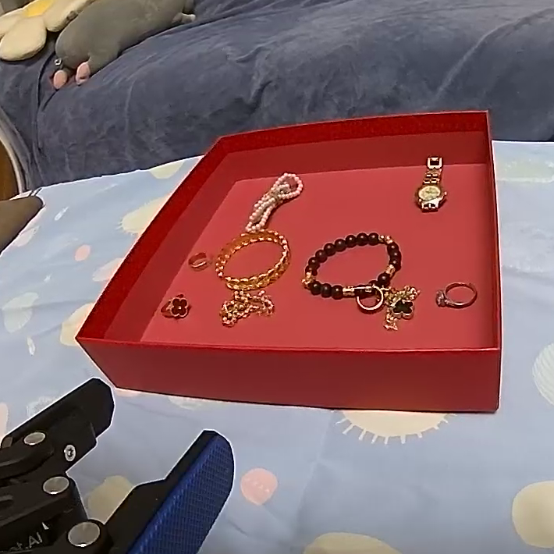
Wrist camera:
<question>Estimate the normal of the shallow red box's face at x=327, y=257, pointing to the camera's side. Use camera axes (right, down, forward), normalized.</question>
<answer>(-0.30, -0.71, -0.63)</answer>
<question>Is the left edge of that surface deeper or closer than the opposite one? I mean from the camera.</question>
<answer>Deeper.</answer>
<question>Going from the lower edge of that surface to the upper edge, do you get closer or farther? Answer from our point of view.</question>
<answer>Farther.</answer>
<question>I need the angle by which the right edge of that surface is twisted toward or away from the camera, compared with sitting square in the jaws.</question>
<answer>Toward by 6°.</answer>
